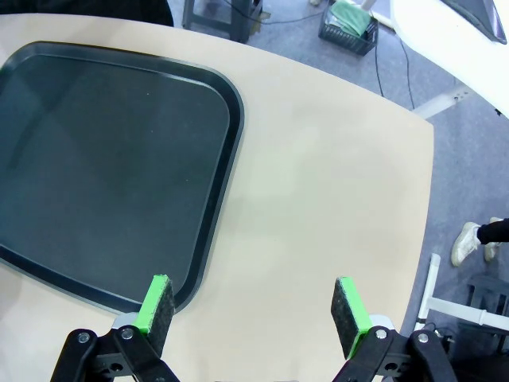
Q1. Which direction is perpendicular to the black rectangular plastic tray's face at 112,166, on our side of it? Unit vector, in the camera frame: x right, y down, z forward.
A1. (0.15, -0.12, -0.98)

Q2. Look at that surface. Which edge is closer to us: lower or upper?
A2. The lower edge.

